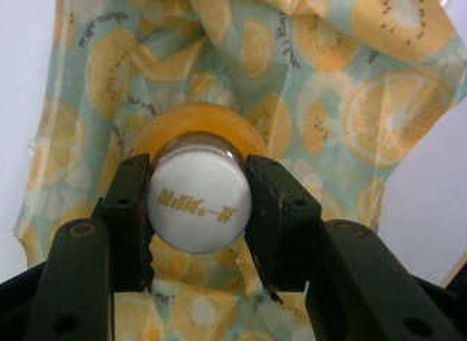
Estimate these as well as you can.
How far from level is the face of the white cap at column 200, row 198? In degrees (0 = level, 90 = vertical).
7°.

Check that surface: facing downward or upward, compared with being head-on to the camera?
Down.

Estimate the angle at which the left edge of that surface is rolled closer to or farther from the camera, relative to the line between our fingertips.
3° farther.

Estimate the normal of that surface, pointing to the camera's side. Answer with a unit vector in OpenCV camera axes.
x=0.14, y=0.23, z=-0.96

